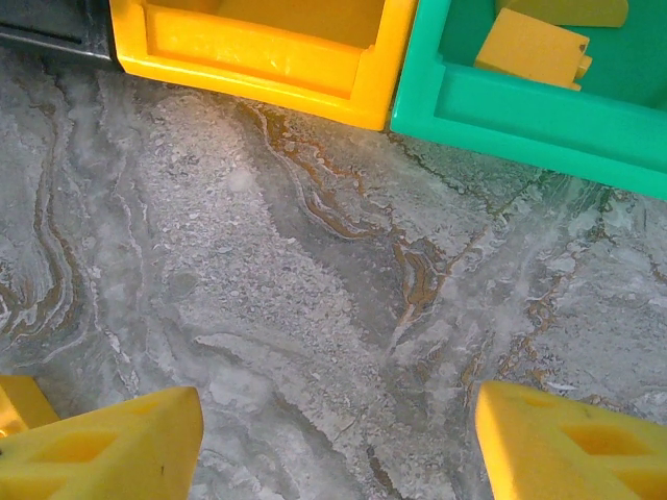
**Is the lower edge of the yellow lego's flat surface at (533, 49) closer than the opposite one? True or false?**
True.

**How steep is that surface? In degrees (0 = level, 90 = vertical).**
1°.

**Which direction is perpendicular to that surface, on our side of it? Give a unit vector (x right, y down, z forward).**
[-0.03, -0.31, -0.95]

